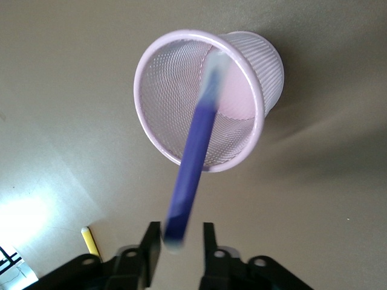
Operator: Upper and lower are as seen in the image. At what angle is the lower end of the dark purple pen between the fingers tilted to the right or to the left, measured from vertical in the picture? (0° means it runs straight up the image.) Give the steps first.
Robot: Ends: lower 169,249; upper 220,52
Result: left by 15 degrees
